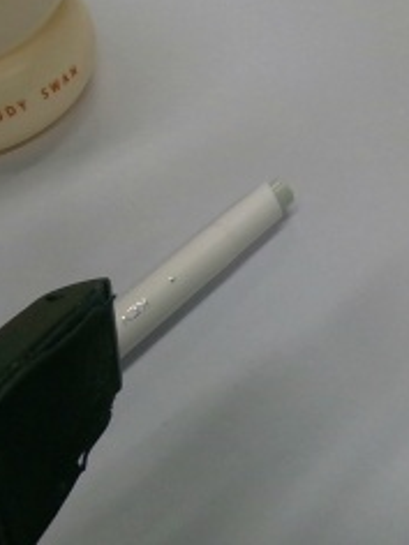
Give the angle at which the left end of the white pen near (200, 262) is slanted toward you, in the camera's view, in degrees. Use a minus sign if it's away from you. 21
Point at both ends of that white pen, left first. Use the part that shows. (106, 341) and (288, 187)
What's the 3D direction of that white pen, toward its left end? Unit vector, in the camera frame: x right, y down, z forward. x=-0.71, y=0.62, z=-0.33
